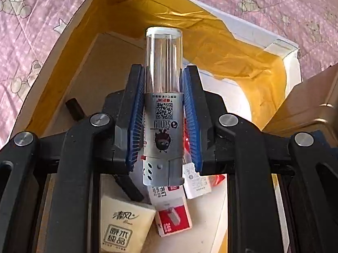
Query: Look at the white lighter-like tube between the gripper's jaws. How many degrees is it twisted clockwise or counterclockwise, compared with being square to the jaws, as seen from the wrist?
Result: clockwise by 1°
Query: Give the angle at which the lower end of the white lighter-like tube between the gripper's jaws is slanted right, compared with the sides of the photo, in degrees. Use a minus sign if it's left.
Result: -1
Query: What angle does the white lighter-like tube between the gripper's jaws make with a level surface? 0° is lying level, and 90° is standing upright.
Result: 8°
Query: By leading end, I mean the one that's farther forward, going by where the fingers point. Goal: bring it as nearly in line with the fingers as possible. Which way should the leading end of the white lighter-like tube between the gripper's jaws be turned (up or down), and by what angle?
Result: turn it down by 46°
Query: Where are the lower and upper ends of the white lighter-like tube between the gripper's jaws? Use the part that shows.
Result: column 163, row 186 and column 165, row 27
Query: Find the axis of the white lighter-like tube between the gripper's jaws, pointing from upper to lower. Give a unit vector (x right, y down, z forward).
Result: (-0.01, 1.00, -0.02)
